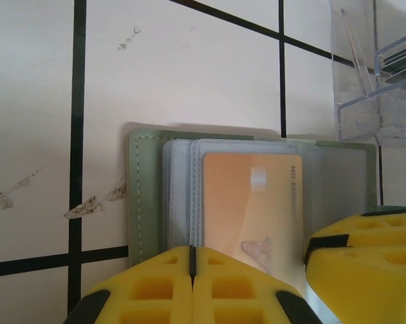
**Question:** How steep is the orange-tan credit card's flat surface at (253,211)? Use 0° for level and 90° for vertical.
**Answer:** 0°

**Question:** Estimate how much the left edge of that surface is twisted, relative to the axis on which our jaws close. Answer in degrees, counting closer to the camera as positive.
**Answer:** 30

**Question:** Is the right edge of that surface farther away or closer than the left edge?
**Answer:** farther away

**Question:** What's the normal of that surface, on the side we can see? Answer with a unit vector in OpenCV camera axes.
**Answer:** (0.54, -0.04, -0.84)

